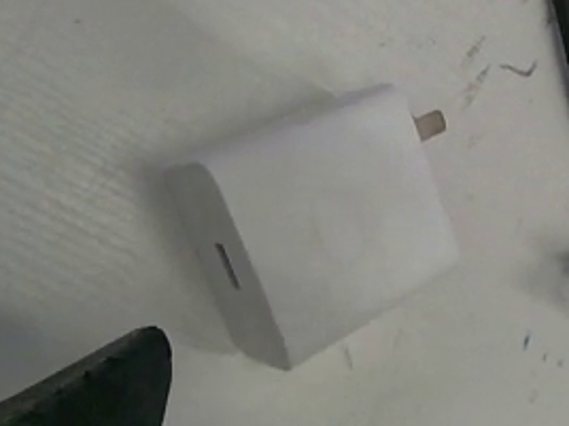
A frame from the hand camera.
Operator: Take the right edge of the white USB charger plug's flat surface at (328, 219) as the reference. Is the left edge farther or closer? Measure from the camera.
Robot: Closer
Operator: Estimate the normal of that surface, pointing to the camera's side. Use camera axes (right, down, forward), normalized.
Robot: x=0.44, y=-0.02, z=-0.90
